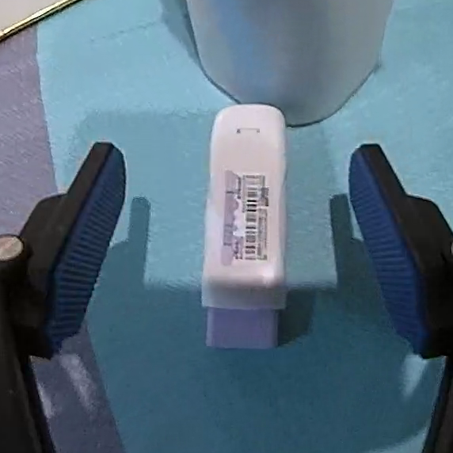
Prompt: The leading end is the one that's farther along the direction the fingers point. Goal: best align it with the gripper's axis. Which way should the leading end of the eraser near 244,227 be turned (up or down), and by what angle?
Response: turn it down by 39°

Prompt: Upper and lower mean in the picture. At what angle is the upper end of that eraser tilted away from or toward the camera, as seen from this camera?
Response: away from the camera by 13°

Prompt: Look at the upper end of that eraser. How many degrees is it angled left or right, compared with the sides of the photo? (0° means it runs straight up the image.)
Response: right by 1°

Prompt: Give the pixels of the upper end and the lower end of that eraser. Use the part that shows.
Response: 246,104 and 242,347

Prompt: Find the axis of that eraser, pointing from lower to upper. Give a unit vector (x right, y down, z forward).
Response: x=0.03, y=-0.98, z=0.21

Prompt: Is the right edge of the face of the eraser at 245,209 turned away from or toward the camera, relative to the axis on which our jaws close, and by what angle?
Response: toward the camera by 6°

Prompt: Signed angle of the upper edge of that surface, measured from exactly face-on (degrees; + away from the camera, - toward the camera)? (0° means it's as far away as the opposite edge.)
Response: 16

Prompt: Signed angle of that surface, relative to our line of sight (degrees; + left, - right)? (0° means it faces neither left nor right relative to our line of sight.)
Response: 5

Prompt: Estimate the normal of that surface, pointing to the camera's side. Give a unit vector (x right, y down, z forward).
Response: x=-0.12, y=-0.24, z=-0.96

